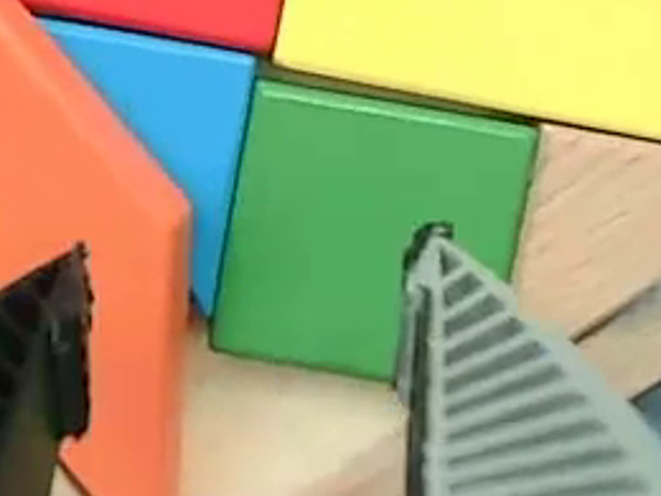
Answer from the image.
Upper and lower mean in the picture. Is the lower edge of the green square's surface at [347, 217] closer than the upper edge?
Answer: no
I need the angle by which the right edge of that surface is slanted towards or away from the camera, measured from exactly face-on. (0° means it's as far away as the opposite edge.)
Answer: 7° away
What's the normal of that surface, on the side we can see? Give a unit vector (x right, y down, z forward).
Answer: (0.11, 0.21, -0.97)
